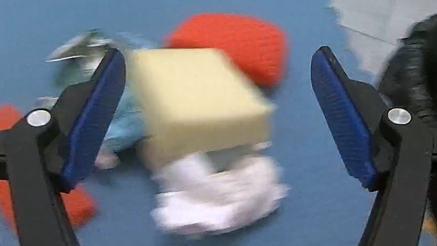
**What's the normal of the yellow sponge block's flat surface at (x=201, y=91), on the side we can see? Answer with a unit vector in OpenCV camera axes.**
x=0.24, y=-0.74, z=-0.62

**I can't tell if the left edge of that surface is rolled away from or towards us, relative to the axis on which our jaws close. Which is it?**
Towards

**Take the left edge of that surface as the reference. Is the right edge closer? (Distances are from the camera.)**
No

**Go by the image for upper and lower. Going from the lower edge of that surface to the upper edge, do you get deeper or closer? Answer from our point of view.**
Deeper

